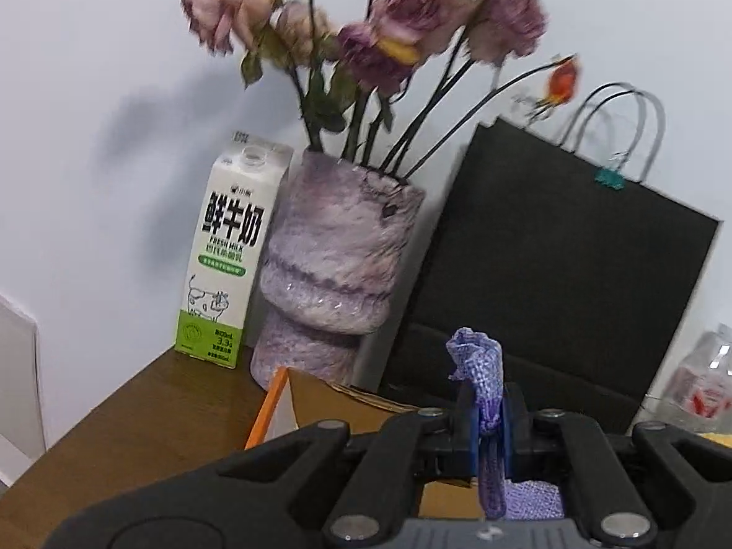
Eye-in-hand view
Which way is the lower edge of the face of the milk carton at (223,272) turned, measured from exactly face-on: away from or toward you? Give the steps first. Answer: Normal (right, down, forward): (0.05, 0.26, -0.96)
Result: Away.
